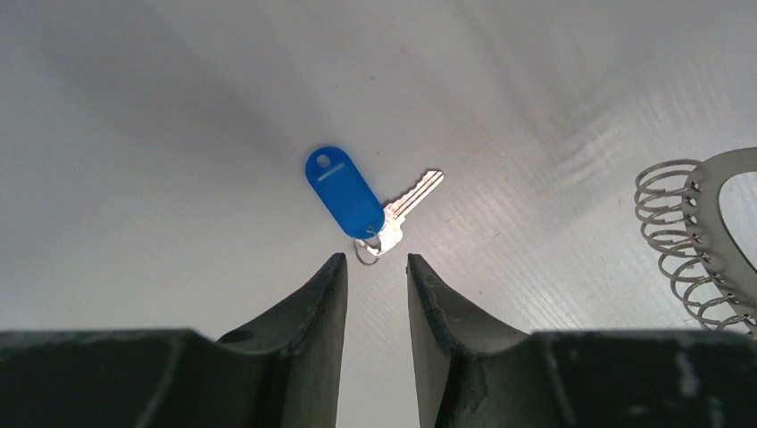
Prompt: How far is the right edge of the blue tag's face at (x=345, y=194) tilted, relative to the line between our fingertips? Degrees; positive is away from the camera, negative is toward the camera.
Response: 4

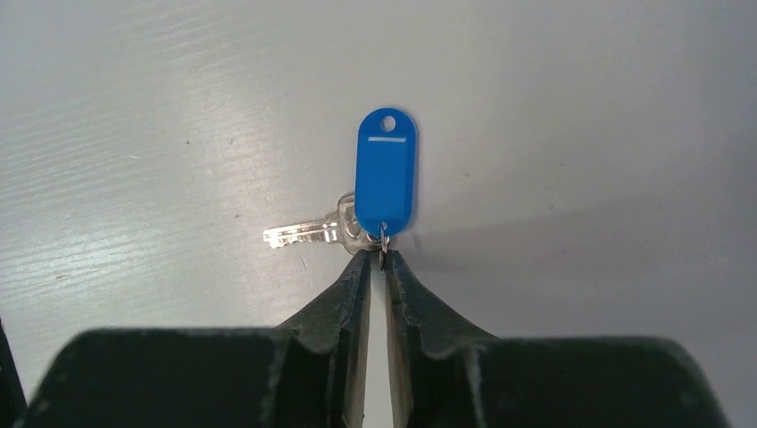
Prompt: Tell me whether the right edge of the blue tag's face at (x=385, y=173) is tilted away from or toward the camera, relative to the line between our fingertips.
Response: Toward.

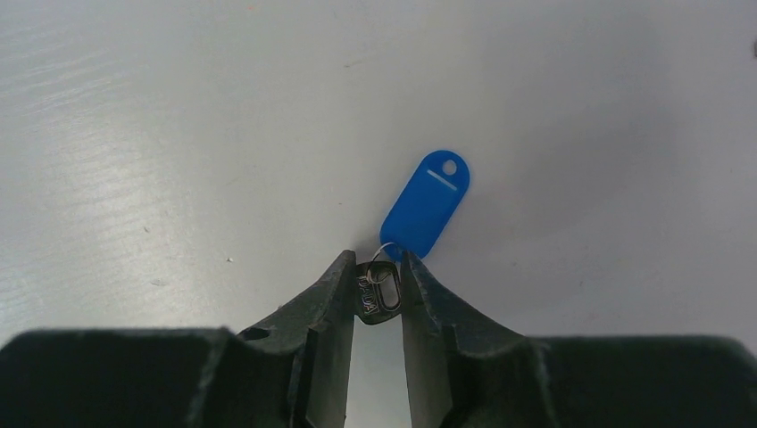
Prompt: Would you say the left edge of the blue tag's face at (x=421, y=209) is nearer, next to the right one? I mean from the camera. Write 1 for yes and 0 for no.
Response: 1

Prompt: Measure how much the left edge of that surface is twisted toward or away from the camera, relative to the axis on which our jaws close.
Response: 6 degrees toward.

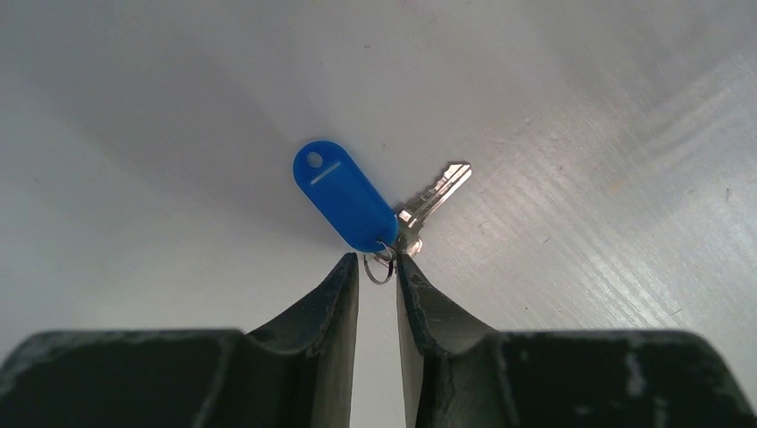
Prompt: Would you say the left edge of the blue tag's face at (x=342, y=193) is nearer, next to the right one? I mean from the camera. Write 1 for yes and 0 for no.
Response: 0

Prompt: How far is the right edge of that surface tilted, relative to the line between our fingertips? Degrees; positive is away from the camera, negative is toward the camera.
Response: -4

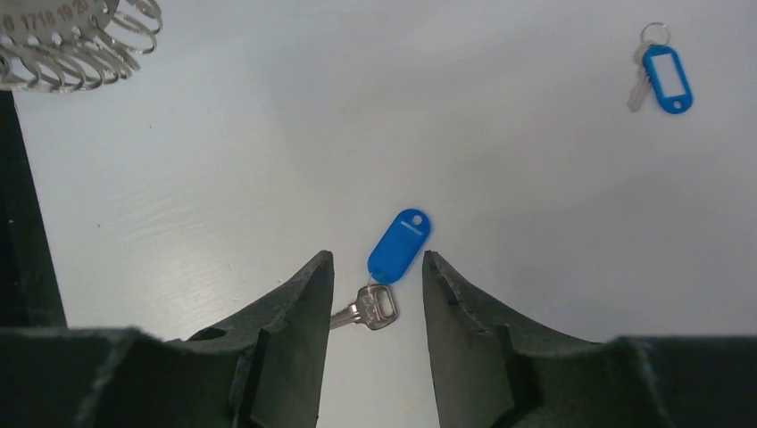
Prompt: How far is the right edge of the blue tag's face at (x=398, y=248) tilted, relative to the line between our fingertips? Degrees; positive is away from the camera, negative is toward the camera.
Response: -1

